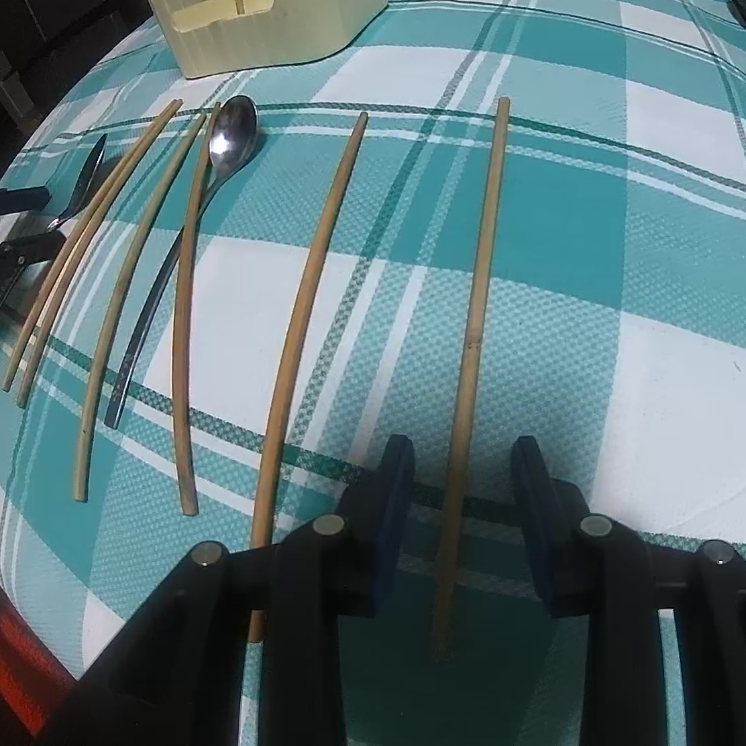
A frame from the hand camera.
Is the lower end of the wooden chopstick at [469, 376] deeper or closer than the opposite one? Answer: closer
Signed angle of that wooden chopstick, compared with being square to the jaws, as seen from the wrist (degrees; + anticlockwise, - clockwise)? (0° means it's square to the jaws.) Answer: -9
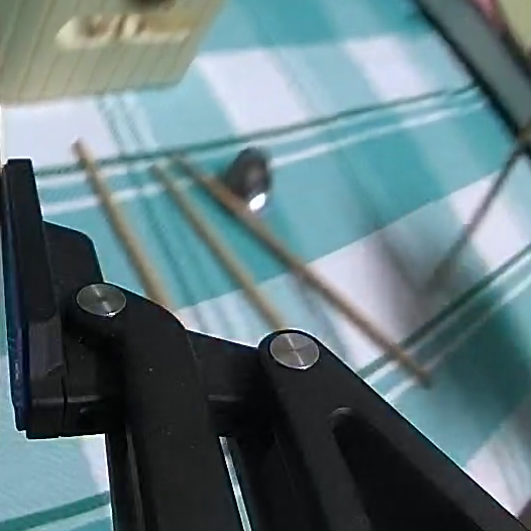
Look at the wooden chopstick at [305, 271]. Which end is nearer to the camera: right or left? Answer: left
